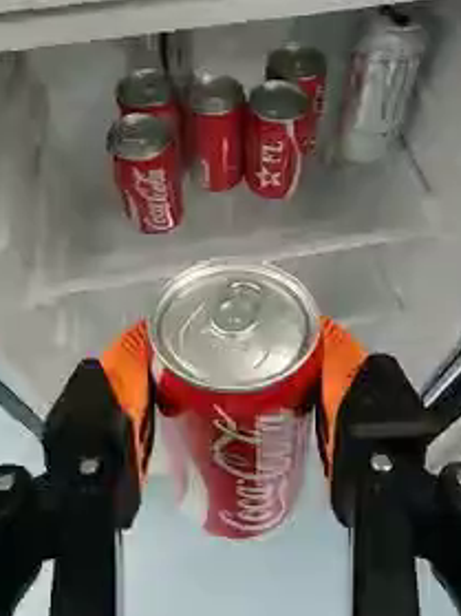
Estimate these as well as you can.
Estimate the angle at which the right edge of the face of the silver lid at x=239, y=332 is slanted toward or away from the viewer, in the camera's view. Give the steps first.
Normal (right, down, forward): (-0.01, -0.56, -0.83)
Result: 0 degrees

